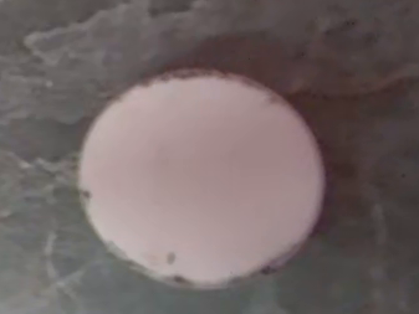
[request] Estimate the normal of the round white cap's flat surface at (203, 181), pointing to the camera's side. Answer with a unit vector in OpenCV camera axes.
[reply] [-0.03, -0.01, -1.00]
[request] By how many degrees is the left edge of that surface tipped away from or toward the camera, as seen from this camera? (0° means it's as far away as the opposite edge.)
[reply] 2° away.
